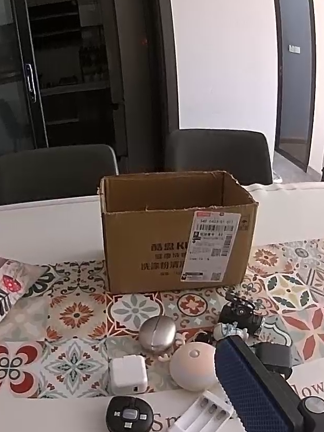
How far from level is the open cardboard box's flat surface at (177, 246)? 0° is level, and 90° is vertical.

89°

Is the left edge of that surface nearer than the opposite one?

yes

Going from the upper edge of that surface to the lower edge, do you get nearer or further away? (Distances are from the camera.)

further away

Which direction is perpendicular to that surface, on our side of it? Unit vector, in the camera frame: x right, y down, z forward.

(0.15, 0.47, -0.87)

